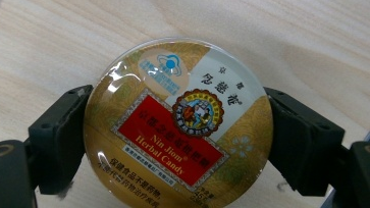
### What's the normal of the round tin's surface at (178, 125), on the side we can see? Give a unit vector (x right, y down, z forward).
(0.11, 0.28, -0.95)

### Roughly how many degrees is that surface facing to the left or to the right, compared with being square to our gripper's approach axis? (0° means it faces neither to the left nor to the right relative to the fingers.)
Left by 2 deg.

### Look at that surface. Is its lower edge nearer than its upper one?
No.

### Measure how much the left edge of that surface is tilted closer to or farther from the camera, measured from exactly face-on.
Closer by 5 deg.

